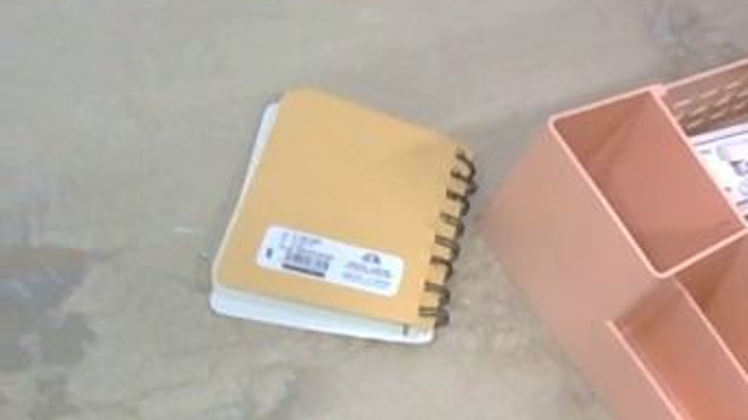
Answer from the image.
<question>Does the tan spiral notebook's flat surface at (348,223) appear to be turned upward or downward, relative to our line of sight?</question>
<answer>Upward</answer>
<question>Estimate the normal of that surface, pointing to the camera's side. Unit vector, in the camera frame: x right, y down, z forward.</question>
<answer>x=0.21, y=-0.52, z=-0.83</answer>
